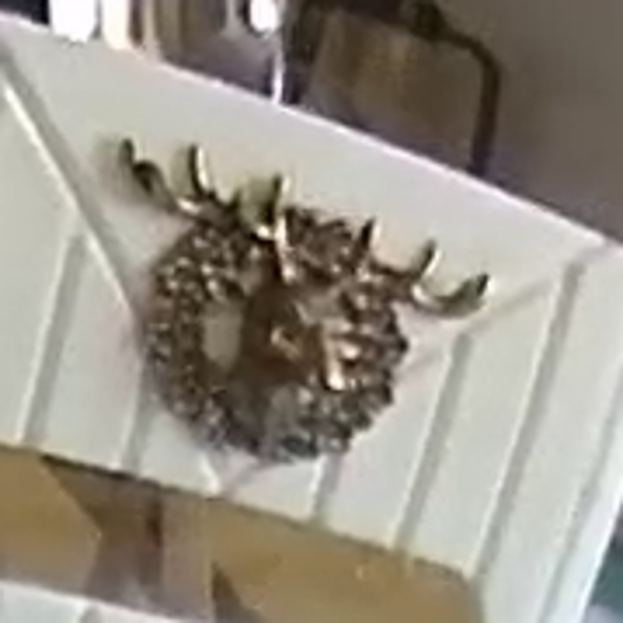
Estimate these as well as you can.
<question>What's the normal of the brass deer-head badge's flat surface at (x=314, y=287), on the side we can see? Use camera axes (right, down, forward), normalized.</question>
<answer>[0.48, 0.24, -0.84]</answer>
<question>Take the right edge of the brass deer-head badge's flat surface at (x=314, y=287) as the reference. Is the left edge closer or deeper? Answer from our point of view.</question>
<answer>Closer.</answer>
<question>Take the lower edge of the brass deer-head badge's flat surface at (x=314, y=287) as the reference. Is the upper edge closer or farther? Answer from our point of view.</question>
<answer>Closer.</answer>
